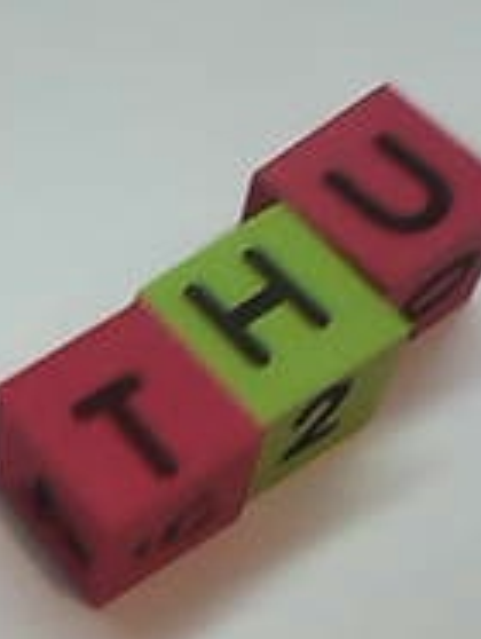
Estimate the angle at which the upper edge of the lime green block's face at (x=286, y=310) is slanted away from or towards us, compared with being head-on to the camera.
Away by 33°
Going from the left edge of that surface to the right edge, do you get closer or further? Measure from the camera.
Further
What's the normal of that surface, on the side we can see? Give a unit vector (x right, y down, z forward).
(0.14, -0.54, -0.83)
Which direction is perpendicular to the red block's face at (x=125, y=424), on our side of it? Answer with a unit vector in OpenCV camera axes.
(0.14, -0.54, -0.83)
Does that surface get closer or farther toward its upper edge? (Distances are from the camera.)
Farther
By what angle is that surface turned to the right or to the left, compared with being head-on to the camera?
Right by 6°
